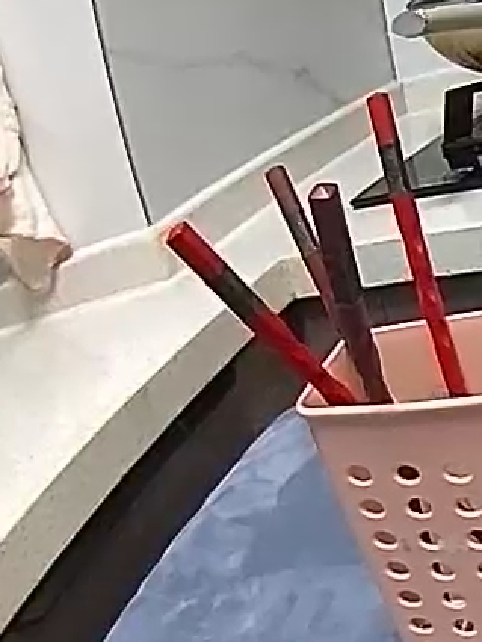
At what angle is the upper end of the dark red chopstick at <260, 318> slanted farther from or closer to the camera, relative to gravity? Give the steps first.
Ends: upper <170, 226>; lower <352, 410>
Axis, lower to upper (right, down, forward): x=-0.67, y=-0.62, z=-0.41
Up: x=-0.36, y=-0.88, z=-0.31
Result: 9° closer
